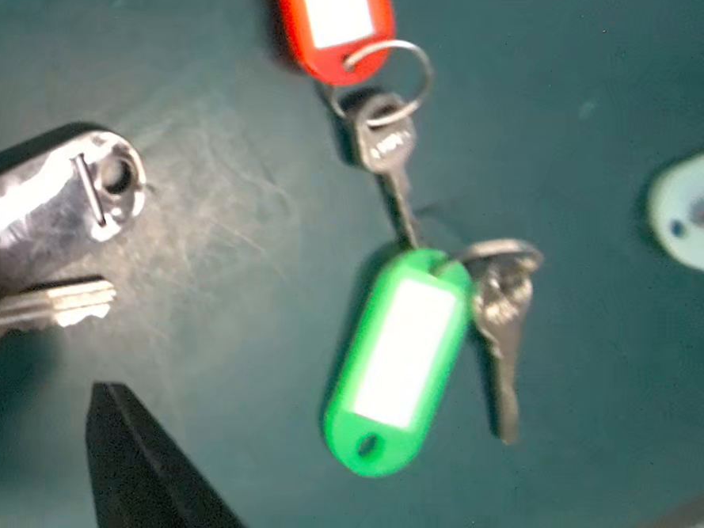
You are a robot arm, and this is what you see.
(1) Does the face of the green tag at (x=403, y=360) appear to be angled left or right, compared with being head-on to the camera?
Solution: right
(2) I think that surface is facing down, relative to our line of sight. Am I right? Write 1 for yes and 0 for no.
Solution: 1
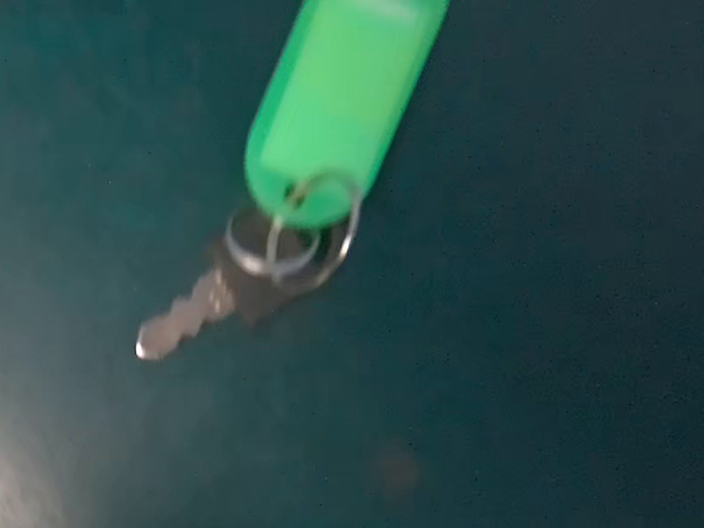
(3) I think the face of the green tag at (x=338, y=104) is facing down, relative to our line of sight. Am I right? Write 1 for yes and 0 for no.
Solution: 0
